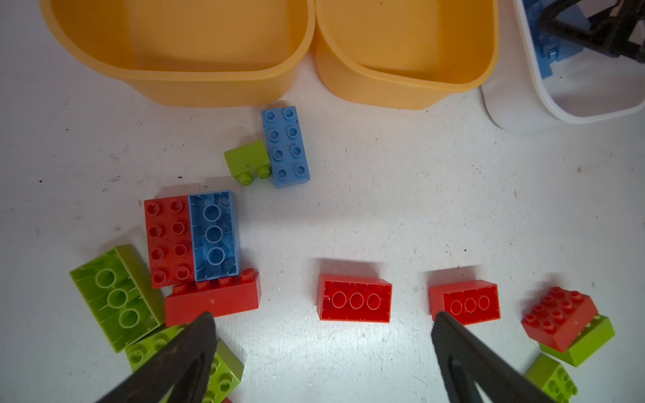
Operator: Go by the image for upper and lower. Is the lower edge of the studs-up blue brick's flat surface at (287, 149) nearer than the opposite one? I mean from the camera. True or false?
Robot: True.
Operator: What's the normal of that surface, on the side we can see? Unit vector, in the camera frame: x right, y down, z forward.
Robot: [0.19, -0.08, -0.98]
